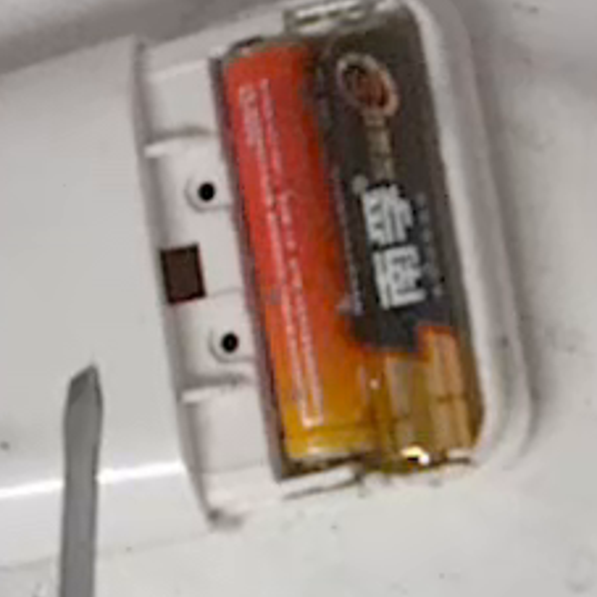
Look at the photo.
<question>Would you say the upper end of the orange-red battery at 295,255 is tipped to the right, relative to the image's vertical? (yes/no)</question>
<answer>no</answer>
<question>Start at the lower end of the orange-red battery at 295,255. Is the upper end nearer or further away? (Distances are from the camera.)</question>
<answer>further away</answer>
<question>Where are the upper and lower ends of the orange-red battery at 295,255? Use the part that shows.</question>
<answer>260,44 and 329,465</answer>
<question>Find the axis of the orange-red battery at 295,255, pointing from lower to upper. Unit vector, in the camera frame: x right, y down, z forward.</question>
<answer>(-0.17, -0.98, 0.13)</answer>
